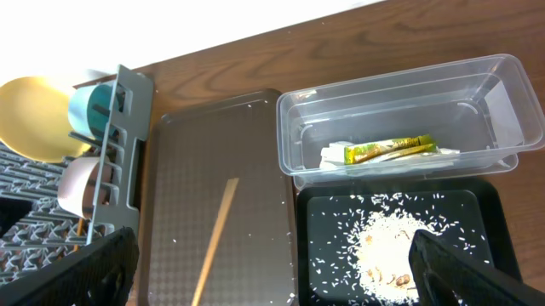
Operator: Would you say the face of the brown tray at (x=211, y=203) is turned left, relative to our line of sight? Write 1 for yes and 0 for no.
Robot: 1
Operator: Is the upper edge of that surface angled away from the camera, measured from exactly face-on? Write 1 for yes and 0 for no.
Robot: 1
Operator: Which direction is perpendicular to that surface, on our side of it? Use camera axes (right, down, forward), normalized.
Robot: x=-0.29, y=-0.32, z=-0.90
